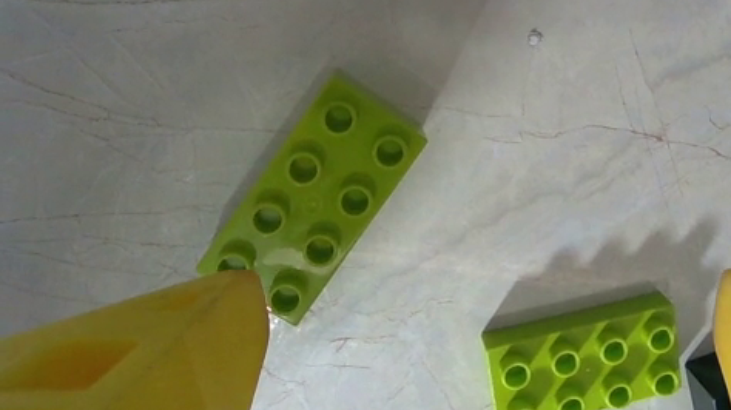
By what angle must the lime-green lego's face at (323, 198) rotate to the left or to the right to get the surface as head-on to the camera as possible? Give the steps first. Normal (right, down, forward): (0.00, 0.31, -0.95)
Result: turn it 4 degrees to the right
